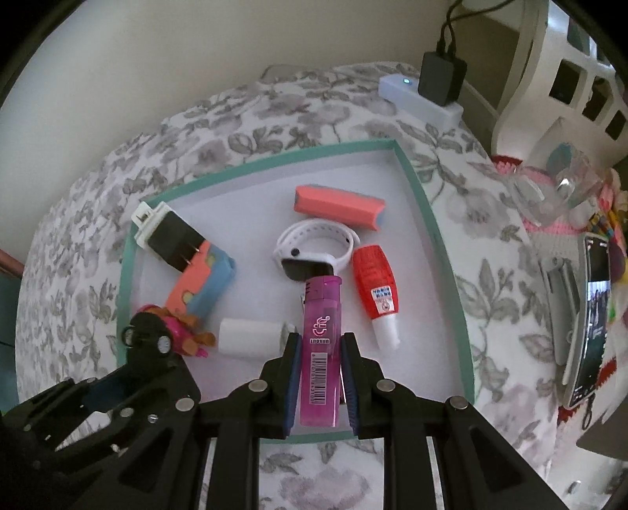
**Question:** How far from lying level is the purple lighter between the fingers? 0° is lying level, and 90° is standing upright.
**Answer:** 1 deg.

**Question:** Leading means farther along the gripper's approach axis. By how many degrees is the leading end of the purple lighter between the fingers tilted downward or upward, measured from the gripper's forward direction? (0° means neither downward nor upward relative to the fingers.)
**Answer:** 56 deg upward.

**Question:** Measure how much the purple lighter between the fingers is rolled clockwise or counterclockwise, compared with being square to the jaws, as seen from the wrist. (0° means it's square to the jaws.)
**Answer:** 2 deg clockwise.

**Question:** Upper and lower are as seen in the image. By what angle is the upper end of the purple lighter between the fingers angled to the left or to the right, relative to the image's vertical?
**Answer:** 2 deg to the right.

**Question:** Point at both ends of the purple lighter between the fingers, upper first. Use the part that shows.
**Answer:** (323, 275) and (318, 426)

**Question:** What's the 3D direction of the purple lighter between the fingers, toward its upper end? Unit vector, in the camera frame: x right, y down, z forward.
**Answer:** (0.04, -0.91, 0.41)

